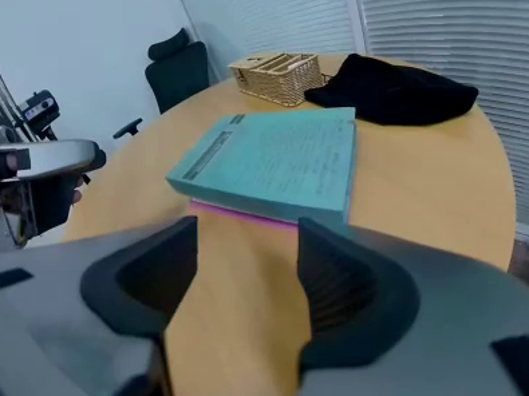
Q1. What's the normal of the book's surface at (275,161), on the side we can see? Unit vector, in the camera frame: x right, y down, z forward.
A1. (-0.31, -0.58, -0.75)

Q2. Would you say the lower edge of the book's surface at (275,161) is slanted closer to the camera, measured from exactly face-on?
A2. Yes.

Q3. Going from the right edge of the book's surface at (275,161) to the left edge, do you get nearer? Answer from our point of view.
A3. No.

